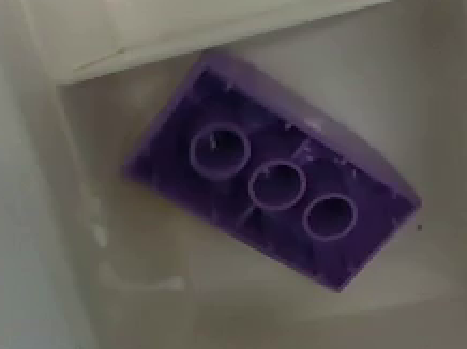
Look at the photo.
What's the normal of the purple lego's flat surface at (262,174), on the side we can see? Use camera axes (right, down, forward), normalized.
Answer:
x=-0.18, y=0.27, z=-0.95
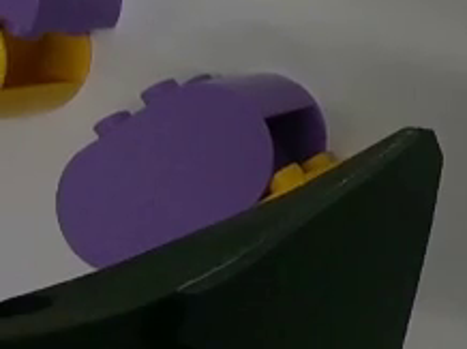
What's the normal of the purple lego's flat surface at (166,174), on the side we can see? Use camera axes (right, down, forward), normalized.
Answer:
x=-0.51, y=0.15, z=-0.84
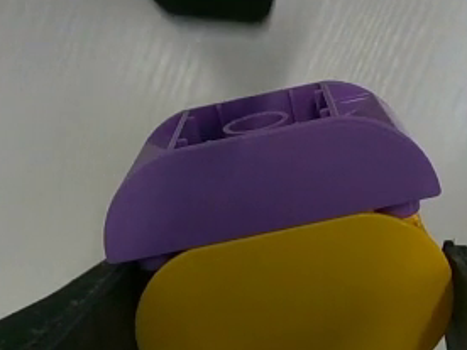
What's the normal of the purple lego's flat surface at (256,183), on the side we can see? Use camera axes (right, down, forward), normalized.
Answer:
x=-0.07, y=0.35, z=-0.93
